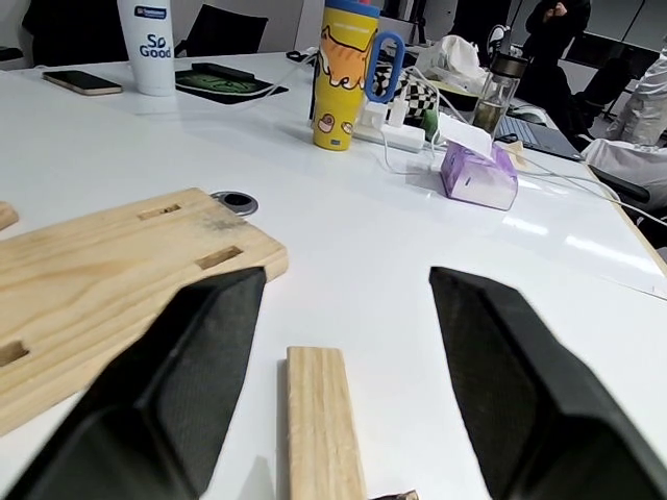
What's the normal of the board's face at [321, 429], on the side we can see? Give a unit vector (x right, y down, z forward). [0.14, -0.81, -0.57]
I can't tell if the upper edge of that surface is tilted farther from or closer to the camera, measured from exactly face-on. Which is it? Farther.
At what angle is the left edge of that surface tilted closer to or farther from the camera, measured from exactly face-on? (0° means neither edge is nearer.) Closer by 7 degrees.
